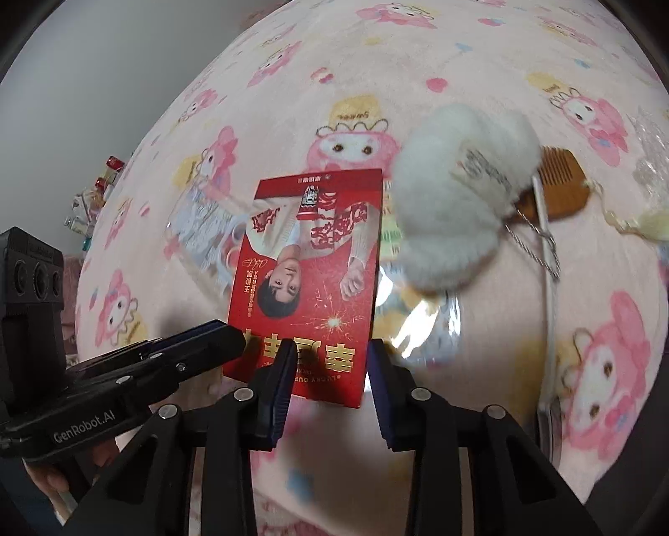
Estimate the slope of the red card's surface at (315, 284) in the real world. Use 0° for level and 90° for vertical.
2 deg
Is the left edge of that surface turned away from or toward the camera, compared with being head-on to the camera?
away from the camera
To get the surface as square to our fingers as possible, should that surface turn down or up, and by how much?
turn it 29 deg down
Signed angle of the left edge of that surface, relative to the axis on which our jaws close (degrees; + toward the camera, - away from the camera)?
-21
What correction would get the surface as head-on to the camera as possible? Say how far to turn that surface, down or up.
turn it 13 deg down
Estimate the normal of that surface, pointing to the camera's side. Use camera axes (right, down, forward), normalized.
x=-0.34, y=-0.27, z=-0.90
